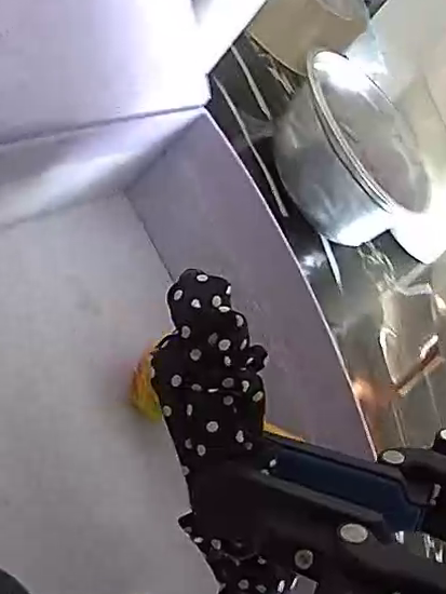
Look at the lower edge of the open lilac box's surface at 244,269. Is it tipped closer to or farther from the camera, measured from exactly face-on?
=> Farther
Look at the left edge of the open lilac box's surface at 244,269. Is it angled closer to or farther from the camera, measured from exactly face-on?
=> Farther
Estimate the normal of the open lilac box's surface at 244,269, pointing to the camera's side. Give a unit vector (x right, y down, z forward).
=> (-0.55, 0.26, -0.79)
